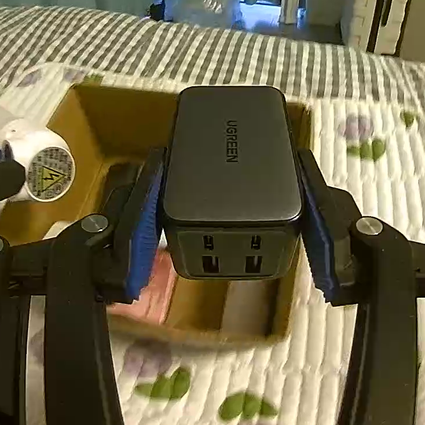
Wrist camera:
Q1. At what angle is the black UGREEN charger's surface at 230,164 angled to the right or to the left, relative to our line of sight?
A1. 0 deg

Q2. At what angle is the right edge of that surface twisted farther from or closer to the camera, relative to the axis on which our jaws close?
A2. 0 deg

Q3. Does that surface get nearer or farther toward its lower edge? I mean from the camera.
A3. nearer

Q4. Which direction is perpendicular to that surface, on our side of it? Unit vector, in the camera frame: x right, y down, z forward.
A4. [-0.03, -0.56, -0.83]

